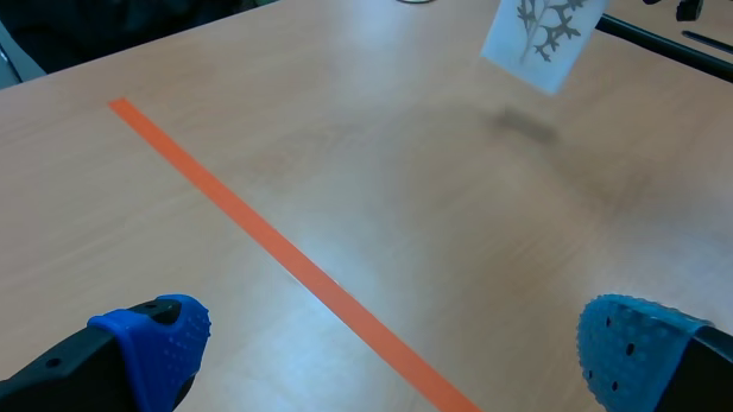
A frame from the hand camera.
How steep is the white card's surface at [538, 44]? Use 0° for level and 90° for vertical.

87 deg.

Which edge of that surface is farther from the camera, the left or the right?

The left edge.

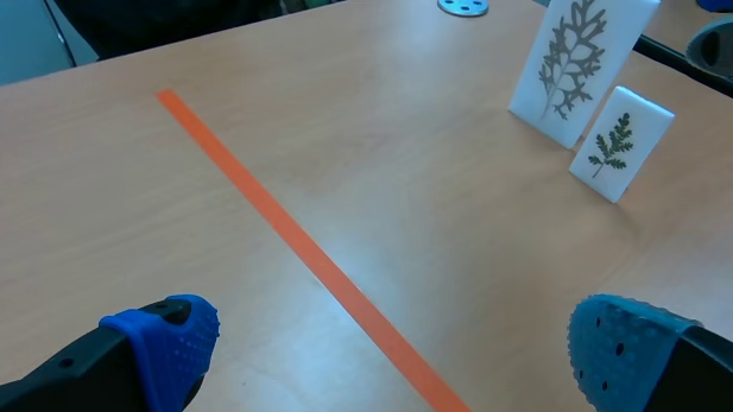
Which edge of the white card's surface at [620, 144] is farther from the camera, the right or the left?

The left edge.

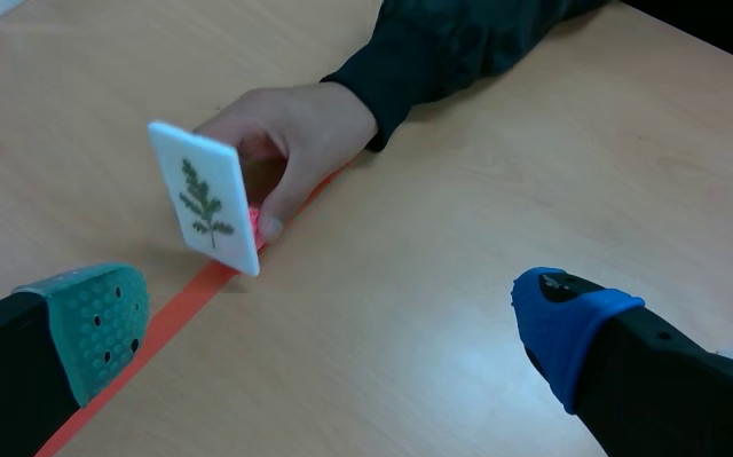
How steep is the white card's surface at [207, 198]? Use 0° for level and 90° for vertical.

74 deg.

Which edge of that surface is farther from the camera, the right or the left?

The left edge.

